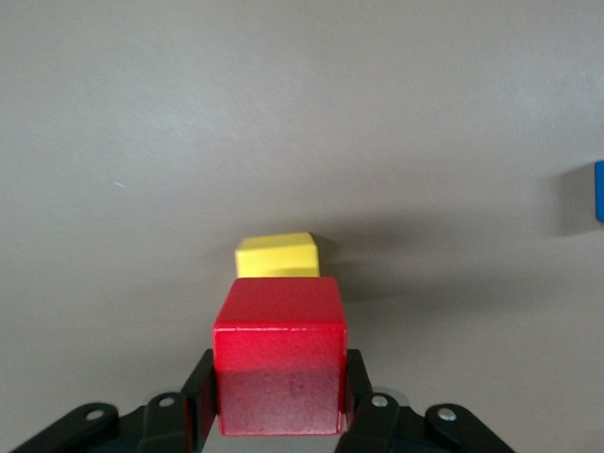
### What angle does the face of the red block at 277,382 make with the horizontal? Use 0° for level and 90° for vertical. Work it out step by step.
Normal (right, down, forward): [0.04, 0.20, -0.98]
Up: [0.06, 0.14, -0.99]
Result: 4°

